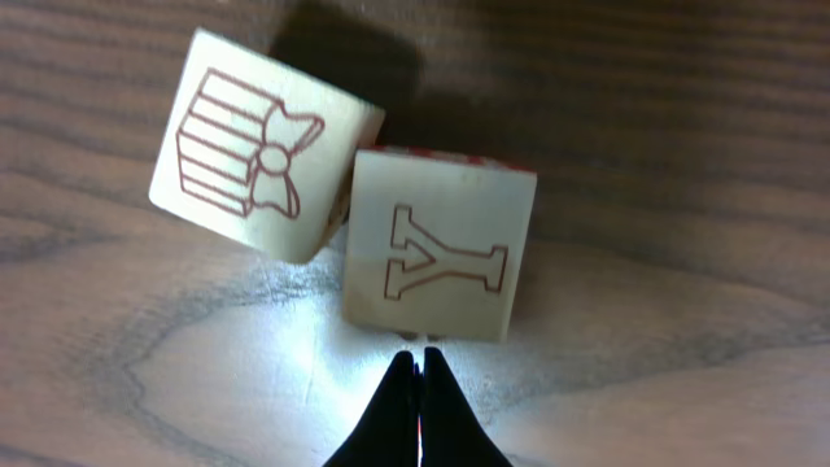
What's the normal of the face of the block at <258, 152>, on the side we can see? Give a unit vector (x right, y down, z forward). x=-0.04, y=0.22, z=-0.98
